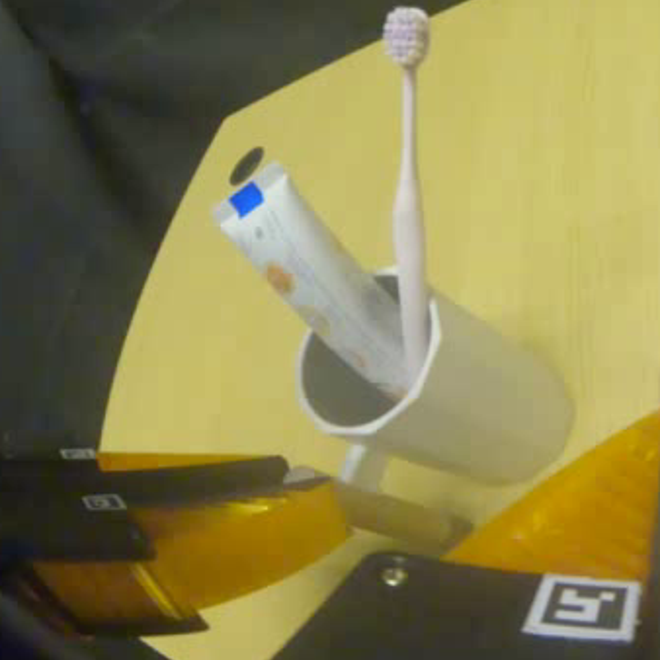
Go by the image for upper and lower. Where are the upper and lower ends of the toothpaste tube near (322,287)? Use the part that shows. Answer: (237,183) and (416,385)
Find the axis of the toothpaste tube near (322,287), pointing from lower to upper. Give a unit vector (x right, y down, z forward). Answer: x=-0.60, y=-0.68, z=-0.41
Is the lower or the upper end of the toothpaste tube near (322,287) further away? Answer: Lower
